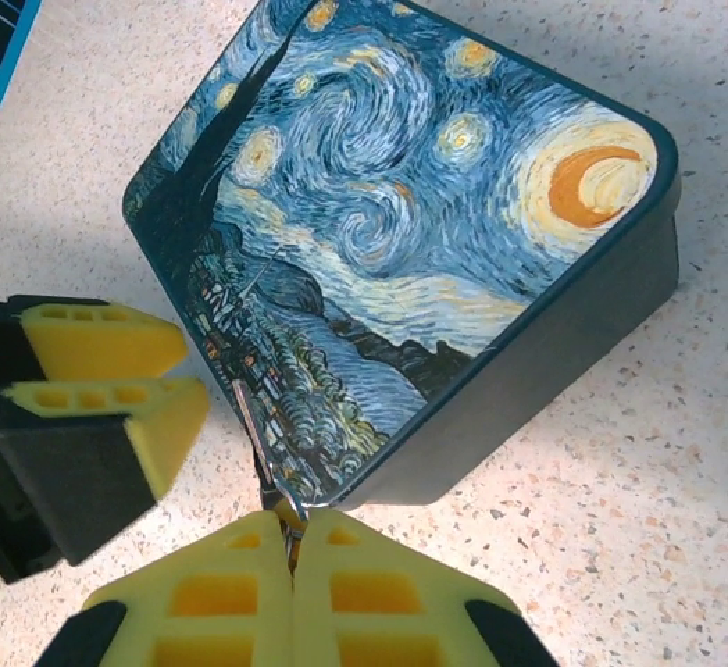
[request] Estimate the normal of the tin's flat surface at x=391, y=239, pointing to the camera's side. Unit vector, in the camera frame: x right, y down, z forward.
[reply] x=-0.49, y=-0.24, z=-0.84
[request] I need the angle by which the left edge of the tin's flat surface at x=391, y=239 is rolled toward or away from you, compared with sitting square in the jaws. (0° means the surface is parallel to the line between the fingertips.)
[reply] 36 degrees away from me
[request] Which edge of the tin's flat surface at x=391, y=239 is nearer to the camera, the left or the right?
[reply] The right edge
